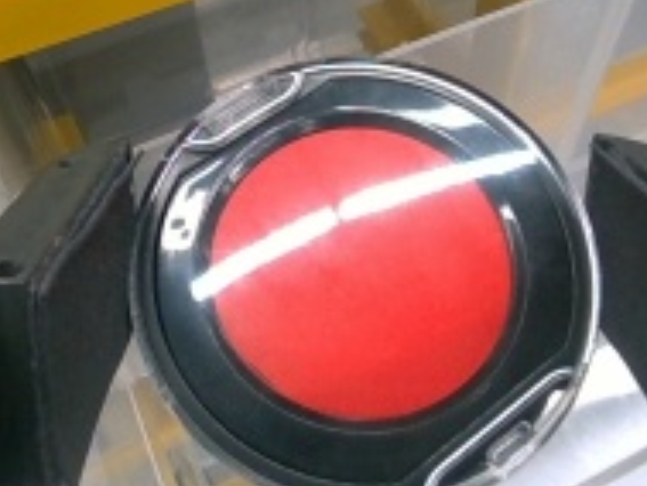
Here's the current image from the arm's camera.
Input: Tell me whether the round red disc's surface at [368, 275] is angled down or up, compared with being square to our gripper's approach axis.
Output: Up
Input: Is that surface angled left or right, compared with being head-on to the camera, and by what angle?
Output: Right by 7 degrees
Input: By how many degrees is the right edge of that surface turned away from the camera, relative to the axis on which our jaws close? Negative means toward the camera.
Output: 0
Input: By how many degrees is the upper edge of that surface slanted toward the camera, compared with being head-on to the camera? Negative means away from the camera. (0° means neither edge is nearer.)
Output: -3
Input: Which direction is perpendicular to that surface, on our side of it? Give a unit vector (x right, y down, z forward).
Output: (0.06, -0.09, -0.99)
